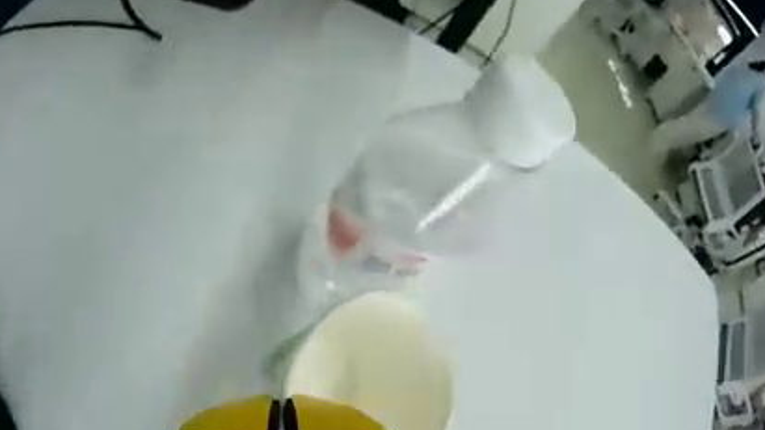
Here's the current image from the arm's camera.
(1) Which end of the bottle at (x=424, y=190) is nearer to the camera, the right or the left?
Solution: Right.
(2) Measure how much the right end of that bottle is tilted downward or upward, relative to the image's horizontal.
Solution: 39° up.
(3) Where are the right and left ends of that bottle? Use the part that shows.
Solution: (x=553, y=78) and (x=286, y=295)
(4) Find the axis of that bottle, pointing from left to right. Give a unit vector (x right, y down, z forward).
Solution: (0.55, -0.44, -0.70)
